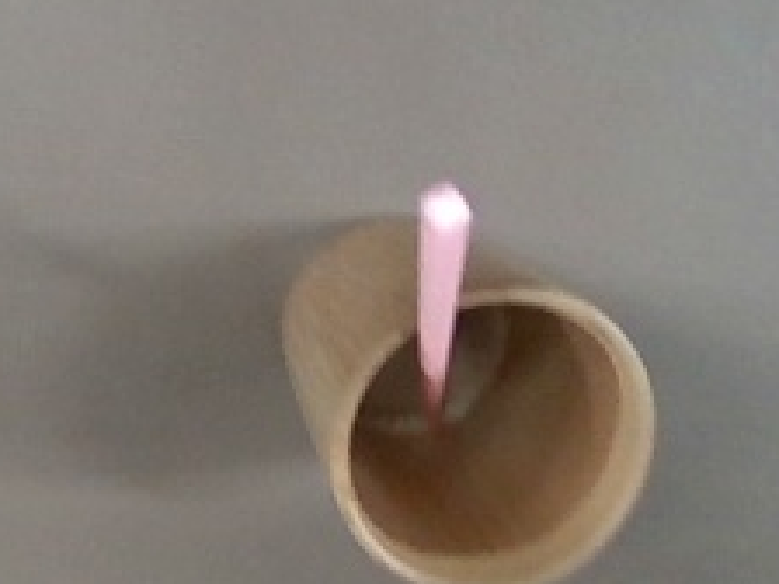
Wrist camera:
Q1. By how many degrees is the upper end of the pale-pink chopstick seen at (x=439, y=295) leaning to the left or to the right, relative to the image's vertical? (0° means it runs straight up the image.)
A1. To the right by 5°.

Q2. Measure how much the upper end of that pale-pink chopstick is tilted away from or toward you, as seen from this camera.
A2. Toward me by 74°.

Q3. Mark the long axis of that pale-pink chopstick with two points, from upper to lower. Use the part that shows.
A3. (x=448, y=182) and (x=429, y=408)

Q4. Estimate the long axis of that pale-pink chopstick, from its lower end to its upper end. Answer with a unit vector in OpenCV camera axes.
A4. (-0.01, -0.30, -0.95)

